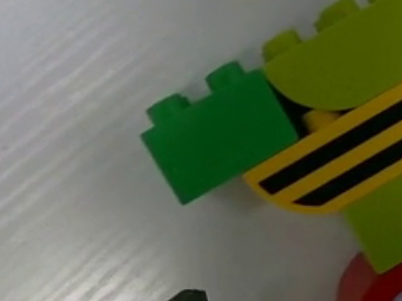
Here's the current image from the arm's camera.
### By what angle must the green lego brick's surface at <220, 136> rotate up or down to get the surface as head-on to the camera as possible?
0°

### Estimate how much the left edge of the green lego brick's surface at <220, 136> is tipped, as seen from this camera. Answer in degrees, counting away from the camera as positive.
5

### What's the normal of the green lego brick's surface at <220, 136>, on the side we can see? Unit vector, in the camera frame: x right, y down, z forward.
x=-0.11, y=0.02, z=-0.99

